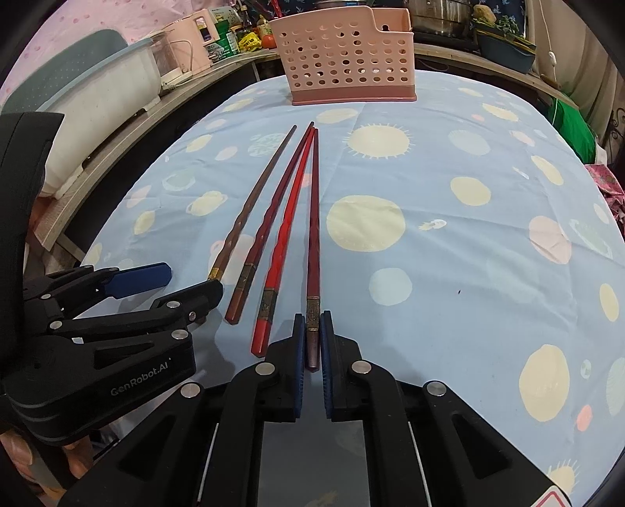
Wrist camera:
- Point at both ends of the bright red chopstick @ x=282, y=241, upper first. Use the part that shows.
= x=312, y=128 and x=257, y=356
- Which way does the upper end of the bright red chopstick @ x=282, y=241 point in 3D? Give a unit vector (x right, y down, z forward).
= (0.12, -0.82, 0.56)
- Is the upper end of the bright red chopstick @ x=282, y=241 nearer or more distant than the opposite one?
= more distant
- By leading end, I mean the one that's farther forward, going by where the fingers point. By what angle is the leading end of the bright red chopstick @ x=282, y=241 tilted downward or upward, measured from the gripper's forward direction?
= 43 degrees up
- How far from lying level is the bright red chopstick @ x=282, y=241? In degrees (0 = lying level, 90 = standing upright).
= 1 degree
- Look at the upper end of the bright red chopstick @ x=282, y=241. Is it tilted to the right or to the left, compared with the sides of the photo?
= right
